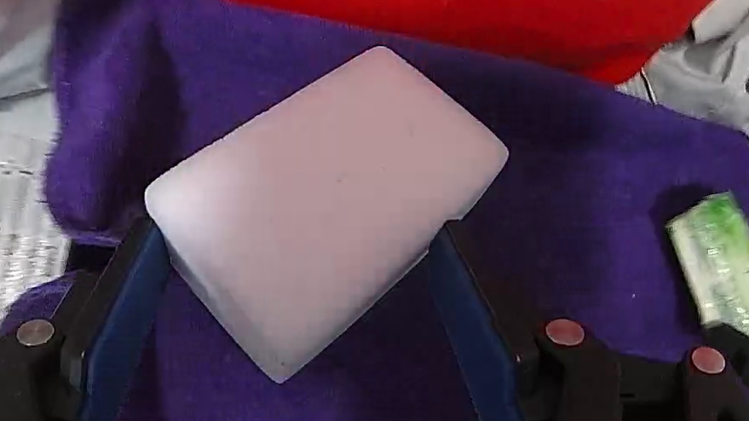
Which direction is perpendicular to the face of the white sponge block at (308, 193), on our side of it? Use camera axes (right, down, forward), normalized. (0.18, -0.33, -0.93)
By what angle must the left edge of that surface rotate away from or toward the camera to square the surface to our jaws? turn it away from the camera by 2°
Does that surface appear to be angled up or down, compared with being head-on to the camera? up
